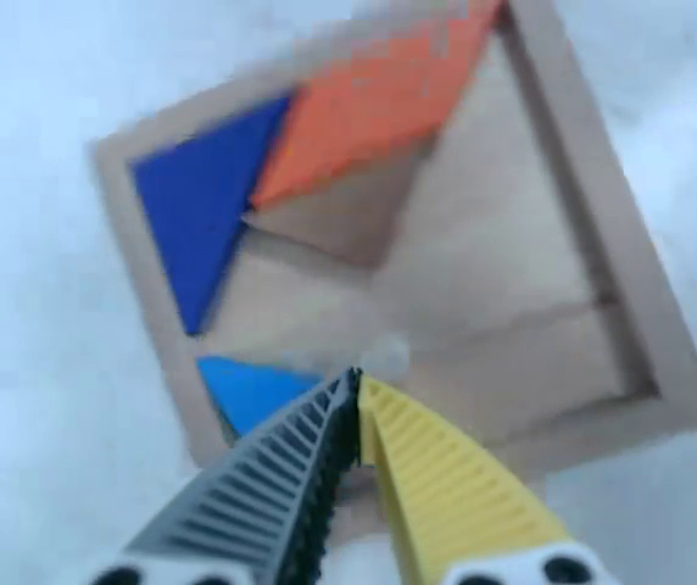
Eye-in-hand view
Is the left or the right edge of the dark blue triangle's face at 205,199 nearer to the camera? the right edge
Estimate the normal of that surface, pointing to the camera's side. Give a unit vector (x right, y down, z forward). [-0.25, -0.02, -0.97]
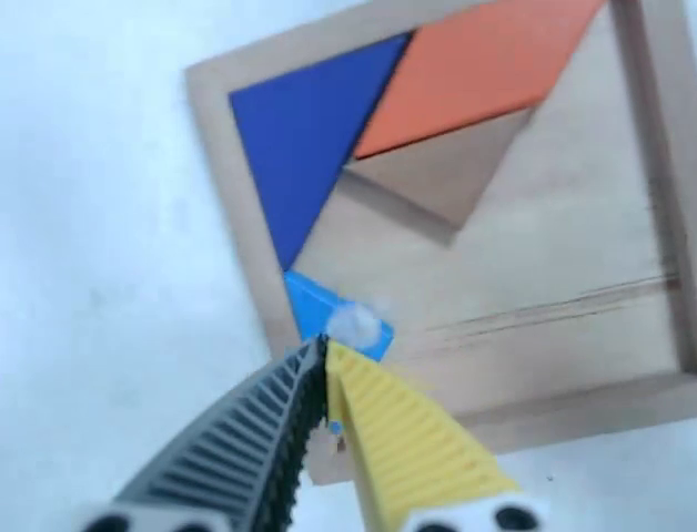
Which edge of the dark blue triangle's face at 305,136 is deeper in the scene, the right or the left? the left edge
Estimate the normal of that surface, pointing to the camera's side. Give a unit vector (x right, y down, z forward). [-0.15, 0.14, -0.98]
